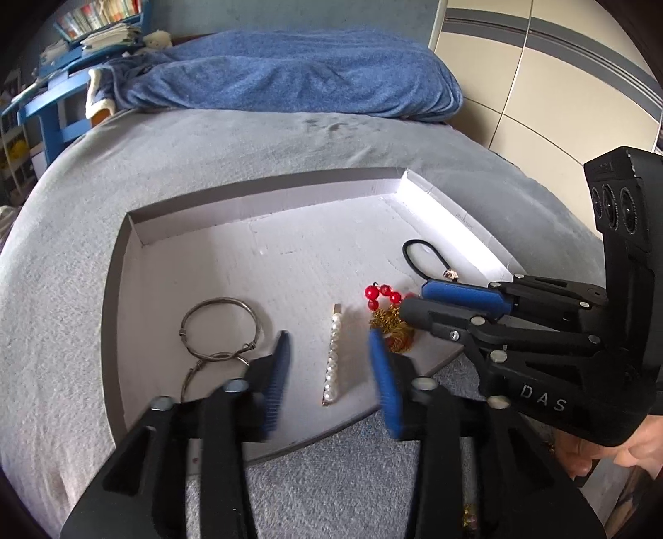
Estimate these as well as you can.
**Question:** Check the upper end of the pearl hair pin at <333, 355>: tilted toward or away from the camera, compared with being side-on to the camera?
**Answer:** Away from the camera.

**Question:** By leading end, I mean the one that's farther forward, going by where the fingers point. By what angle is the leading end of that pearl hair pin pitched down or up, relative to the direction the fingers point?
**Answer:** 25° up.

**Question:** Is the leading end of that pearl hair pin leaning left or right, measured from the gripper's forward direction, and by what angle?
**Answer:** 5° right.

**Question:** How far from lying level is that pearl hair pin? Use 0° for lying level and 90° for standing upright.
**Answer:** 5°.

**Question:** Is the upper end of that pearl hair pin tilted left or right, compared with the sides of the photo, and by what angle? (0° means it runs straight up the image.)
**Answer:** 5° right.

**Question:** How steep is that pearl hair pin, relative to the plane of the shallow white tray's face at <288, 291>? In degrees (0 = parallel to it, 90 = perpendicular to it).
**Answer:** 6°.

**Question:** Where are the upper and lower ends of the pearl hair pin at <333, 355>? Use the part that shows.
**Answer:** <337, 303> and <328, 405>

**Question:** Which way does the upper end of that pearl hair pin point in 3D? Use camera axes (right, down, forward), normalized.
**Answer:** x=0.08, y=-0.63, z=0.77

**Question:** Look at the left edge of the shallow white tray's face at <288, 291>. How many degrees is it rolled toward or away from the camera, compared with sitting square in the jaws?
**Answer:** 8° toward the camera.

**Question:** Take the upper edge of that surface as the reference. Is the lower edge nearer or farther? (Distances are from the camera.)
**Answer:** Nearer.

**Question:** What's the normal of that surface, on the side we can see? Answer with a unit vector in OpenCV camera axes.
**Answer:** x=0.15, y=-0.68, z=-0.72

